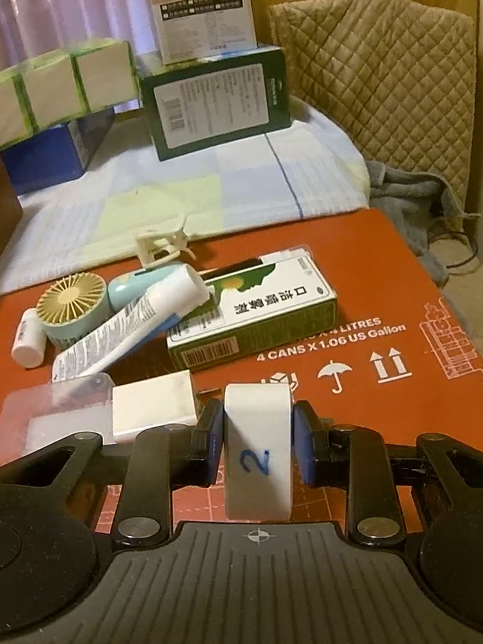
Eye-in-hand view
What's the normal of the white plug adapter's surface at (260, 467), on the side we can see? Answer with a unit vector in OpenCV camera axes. [-0.10, -0.02, -0.99]
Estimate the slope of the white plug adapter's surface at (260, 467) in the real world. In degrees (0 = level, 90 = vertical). 41°
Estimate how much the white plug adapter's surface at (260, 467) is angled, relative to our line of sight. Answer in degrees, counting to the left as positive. 3
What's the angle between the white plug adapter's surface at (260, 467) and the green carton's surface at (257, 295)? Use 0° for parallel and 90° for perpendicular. 42°
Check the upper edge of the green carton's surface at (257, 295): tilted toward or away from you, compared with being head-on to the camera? away
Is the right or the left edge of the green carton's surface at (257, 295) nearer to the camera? the right edge
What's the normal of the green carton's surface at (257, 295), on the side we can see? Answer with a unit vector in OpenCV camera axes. [-0.15, -0.69, -0.71]
